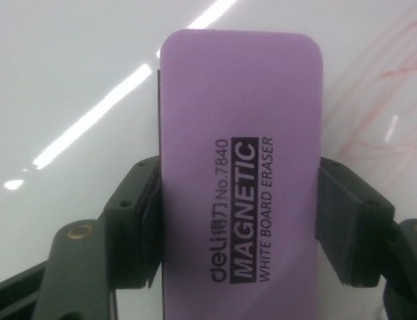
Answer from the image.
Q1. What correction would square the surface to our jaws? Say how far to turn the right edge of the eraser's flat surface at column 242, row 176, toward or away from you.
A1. turn it toward me by 5 degrees

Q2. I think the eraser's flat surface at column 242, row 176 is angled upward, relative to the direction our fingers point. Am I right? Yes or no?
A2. yes

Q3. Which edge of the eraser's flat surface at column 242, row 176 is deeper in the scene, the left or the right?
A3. right

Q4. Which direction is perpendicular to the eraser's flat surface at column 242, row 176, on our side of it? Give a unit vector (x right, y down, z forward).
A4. (0.09, 0.05, -0.99)

